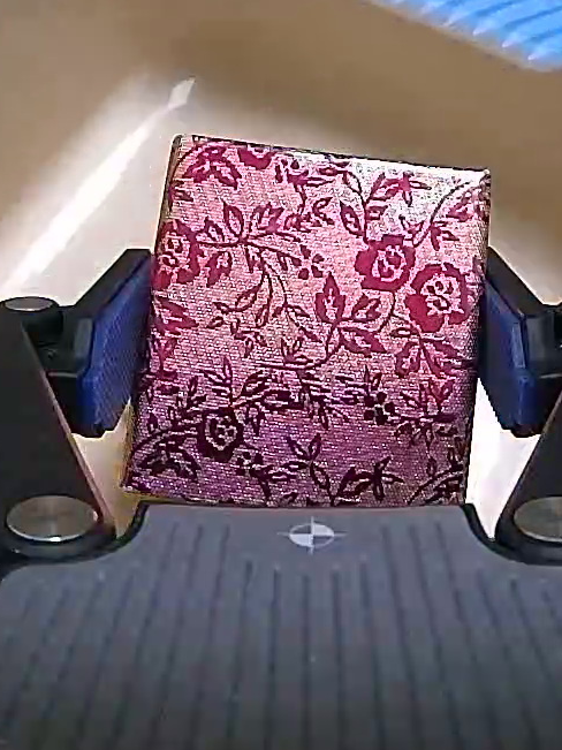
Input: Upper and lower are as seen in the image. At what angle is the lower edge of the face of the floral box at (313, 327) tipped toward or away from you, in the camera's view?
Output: 6° toward me
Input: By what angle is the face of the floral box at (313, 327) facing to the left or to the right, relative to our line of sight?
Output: 2° to the right
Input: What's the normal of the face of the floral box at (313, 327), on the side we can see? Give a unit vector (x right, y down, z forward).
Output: x=0.00, y=-0.06, z=-1.00
